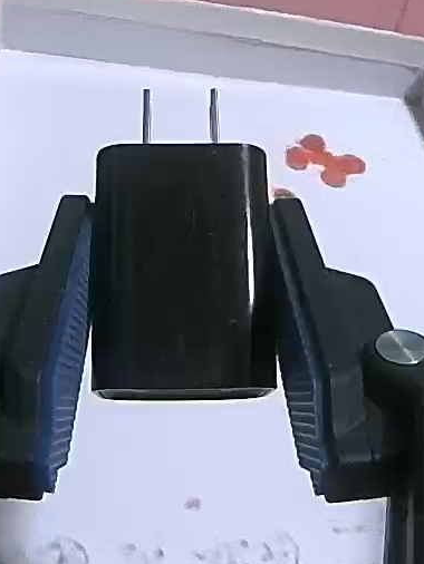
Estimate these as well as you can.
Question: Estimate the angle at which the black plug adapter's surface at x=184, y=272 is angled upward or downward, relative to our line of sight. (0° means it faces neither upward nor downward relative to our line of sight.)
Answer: 6° up

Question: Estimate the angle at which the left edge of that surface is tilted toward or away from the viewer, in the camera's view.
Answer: 3° away

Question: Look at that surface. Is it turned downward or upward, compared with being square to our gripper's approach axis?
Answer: up

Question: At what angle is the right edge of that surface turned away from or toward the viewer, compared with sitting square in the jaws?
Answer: 5° toward

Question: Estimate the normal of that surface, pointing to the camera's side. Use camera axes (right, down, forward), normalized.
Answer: x=-0.02, y=-0.09, z=-1.00

